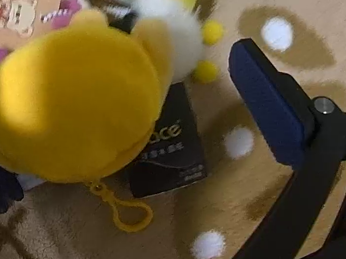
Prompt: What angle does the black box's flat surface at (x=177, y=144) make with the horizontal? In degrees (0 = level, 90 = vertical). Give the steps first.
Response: Normal (right, down, forward): (0.25, -0.04, -0.97)
Up: (0.15, -0.10, -0.98)
Result: 7°

